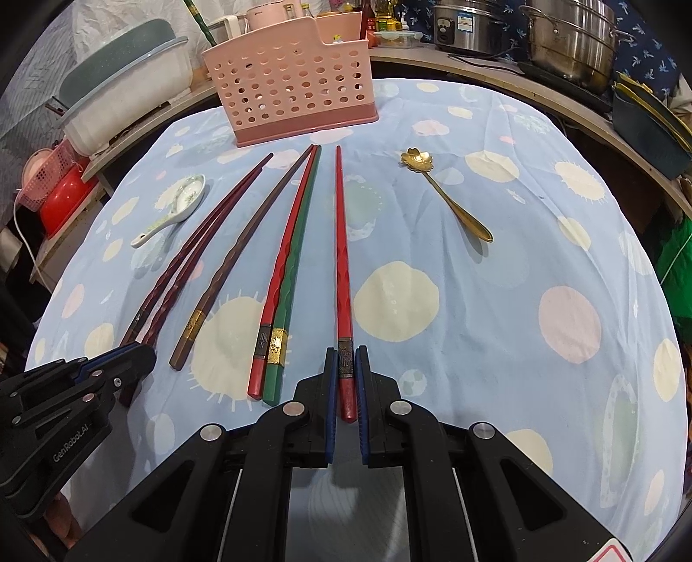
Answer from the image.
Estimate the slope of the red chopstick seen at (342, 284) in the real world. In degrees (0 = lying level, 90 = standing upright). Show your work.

Ends: upper (338, 145); lower (348, 422)
Axis, lower to upper (right, down, forward): (-0.04, -0.79, 0.61)
Up: (-0.14, -0.55, -0.82)
Result: 3°

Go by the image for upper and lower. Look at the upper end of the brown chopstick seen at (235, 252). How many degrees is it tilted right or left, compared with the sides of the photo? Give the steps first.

Ends: upper (312, 145); lower (174, 369)
Result: 32° right

